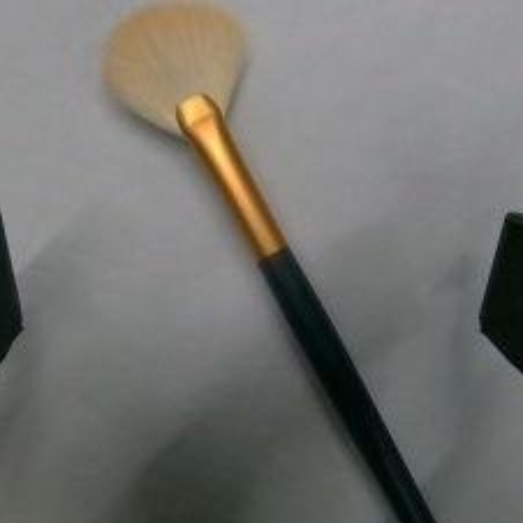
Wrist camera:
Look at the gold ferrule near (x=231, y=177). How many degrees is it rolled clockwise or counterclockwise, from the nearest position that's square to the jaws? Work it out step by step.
Ends: upper (x=187, y=98); lower (x=274, y=253)
Axis, lower to upper (right, down, forward): x=-0.49, y=-0.87, z=0.01
Fingers: x=-0.07, y=-0.27, z=0.96
Result: 30° counterclockwise
